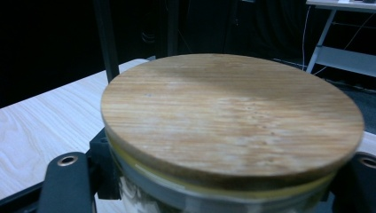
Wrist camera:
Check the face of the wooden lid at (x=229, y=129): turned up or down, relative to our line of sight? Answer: Up
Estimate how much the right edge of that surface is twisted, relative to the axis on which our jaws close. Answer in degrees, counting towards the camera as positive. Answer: -1
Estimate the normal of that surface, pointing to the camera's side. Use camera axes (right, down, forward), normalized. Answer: (0.02, -0.83, -0.56)
